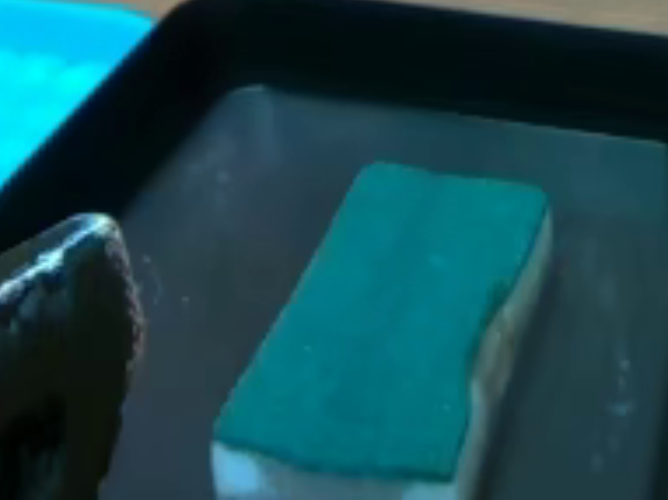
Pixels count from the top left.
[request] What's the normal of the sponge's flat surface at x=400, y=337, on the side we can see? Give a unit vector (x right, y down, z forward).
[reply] x=-0.09, y=-0.71, z=-0.69
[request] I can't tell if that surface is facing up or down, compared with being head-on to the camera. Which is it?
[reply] Up.
